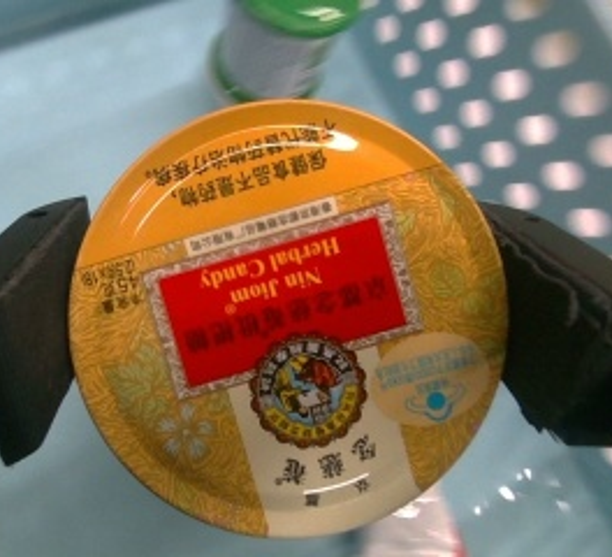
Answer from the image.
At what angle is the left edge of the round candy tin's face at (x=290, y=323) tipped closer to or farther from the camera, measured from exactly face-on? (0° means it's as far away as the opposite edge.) 6 deg closer
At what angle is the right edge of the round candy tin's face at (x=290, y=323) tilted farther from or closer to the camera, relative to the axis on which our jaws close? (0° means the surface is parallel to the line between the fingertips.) 1 deg farther
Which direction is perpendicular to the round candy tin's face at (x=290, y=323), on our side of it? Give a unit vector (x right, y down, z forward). x=0.14, y=0.01, z=-0.99
